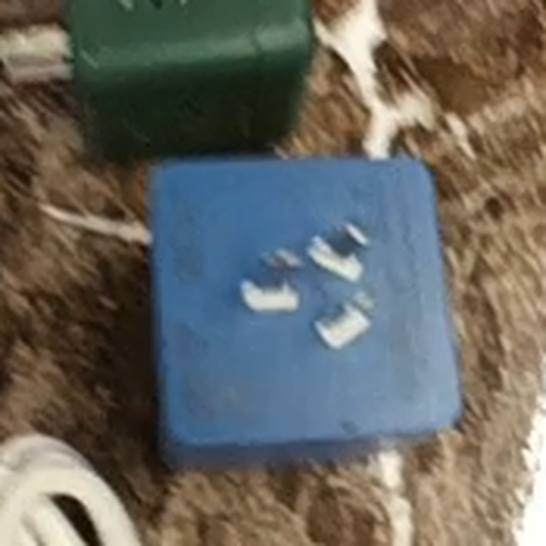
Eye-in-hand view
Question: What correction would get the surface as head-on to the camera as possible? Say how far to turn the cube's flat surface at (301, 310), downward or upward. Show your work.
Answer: Normal (right, down, forward): x=0.12, y=-0.26, z=-0.96
Result: turn it 13 degrees downward

